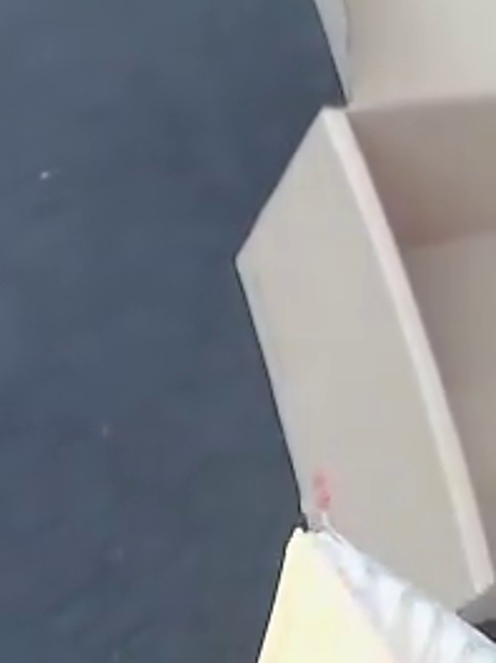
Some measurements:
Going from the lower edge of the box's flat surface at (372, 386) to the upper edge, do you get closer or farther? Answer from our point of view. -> closer
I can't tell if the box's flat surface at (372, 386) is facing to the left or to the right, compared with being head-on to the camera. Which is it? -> left
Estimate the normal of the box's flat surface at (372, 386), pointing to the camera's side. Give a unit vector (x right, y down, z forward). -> [-0.91, 0.17, -0.38]
